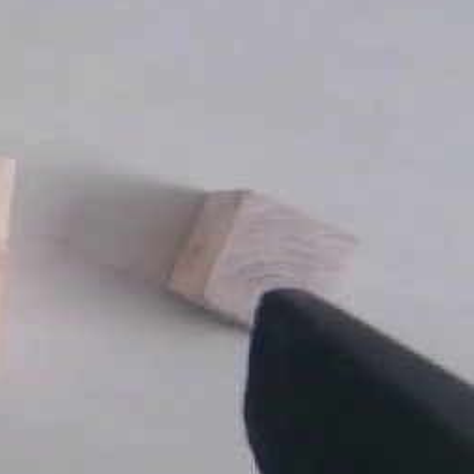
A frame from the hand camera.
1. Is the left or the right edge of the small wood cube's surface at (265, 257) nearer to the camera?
the left edge
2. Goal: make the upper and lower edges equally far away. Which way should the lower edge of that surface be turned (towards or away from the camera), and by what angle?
turn it towards the camera by 3 degrees
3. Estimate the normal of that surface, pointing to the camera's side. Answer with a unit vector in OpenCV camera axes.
[0.32, 0.03, -0.95]
